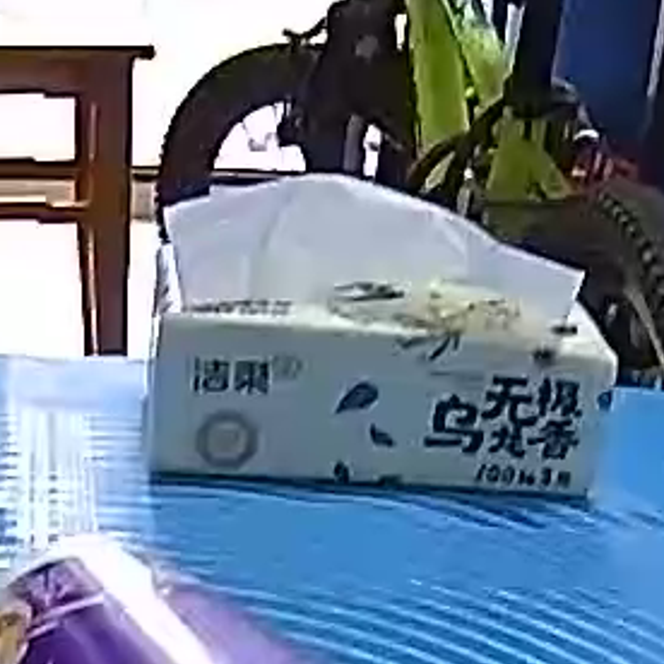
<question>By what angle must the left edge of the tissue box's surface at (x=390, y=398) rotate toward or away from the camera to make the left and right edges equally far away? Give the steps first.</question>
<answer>Normal (right, down, forward): (0.09, 0.20, -0.98)
Result: turn it 7° away from the camera</answer>
